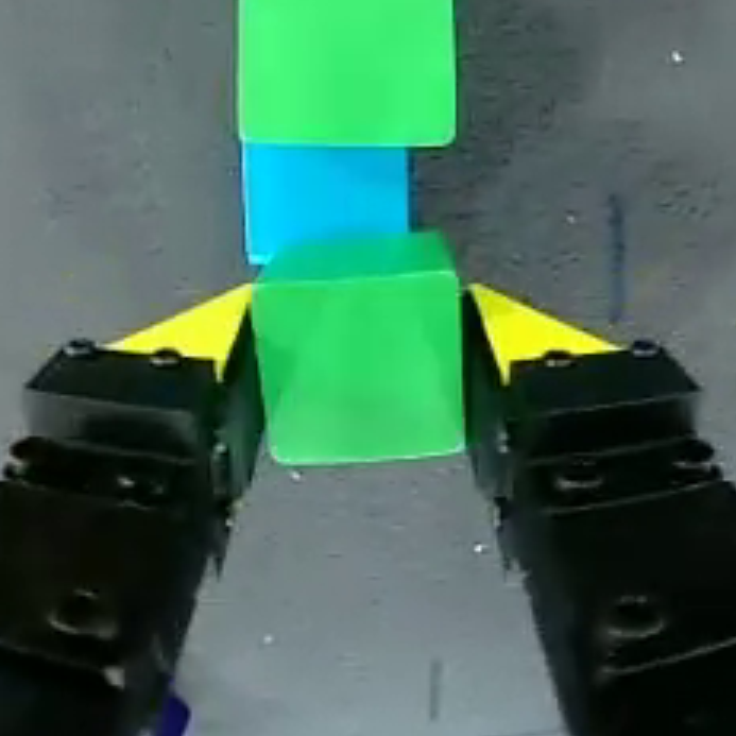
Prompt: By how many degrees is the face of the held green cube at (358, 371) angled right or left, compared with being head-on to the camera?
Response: 1 deg left

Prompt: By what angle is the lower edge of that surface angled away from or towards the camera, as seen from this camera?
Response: 25 deg away

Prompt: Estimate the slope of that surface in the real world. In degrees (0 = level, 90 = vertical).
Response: 4 deg

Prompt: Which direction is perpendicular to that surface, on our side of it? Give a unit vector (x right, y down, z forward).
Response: x=-0.01, y=0.41, z=-0.91

